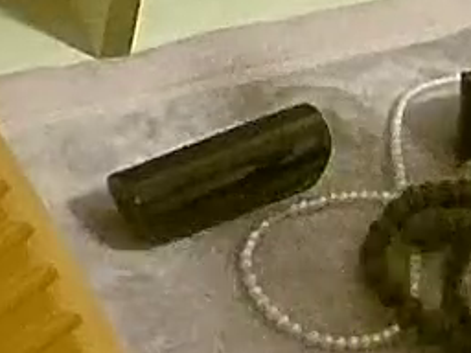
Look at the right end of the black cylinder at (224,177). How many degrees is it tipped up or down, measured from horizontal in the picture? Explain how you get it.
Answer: Ends: right (333,134); left (113,218)
Result: 21° up
